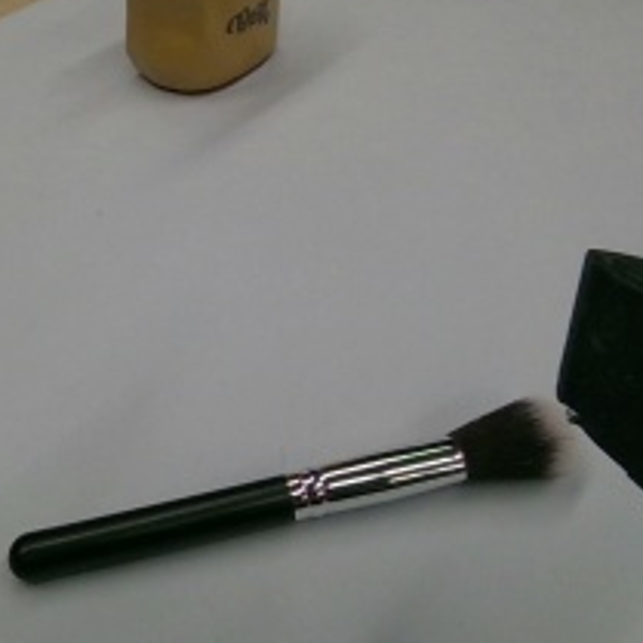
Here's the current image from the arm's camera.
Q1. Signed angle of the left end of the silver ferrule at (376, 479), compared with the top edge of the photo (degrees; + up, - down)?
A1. -13

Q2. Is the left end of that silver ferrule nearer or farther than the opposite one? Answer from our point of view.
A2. nearer

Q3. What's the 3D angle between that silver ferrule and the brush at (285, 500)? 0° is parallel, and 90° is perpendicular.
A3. 1°

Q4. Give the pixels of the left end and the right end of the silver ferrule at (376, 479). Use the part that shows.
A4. (291, 499) and (464, 459)

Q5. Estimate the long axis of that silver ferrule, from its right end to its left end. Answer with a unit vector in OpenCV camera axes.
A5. [-0.96, 0.21, -0.21]

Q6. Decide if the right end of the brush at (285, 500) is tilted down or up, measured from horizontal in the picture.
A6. up

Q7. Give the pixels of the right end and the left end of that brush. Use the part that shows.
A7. (569, 431) and (10, 564)

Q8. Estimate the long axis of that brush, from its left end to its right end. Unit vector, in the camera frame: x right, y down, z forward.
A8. [0.95, -0.22, 0.23]

